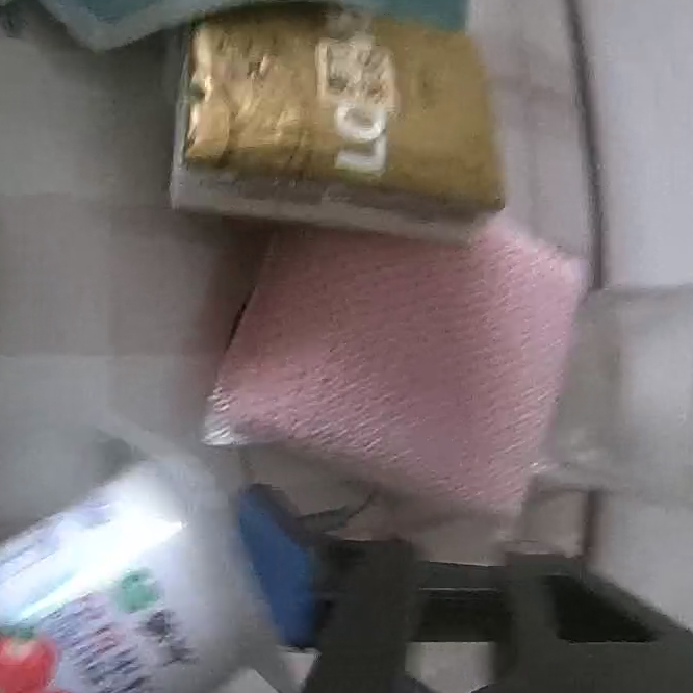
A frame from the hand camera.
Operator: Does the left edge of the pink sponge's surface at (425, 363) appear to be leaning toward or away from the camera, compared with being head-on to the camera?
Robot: Toward.
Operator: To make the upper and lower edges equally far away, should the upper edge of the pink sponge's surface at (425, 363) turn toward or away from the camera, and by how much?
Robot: Turn it away from the camera by 6 deg.
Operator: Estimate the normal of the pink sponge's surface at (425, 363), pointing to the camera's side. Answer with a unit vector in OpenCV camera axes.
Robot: x=0.53, y=0.07, z=-0.84
